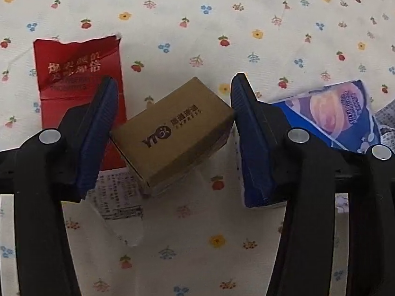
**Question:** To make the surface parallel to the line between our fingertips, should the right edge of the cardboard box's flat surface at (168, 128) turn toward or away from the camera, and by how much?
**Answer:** turn it 2° away from the camera

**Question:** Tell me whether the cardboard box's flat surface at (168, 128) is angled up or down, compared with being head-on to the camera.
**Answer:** up

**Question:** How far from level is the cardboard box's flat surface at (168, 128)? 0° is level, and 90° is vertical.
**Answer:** 9°

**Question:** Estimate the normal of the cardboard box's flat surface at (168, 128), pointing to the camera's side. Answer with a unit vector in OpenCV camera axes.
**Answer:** [0.05, -0.31, -0.95]

